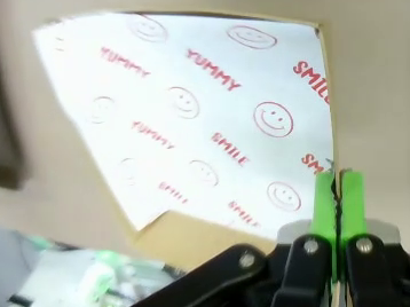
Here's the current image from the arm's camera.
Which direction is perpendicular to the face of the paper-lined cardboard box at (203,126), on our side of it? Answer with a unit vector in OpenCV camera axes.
x=-0.41, y=0.62, z=-0.68
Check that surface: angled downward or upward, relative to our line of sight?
Downward.
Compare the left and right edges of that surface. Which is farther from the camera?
The left edge.
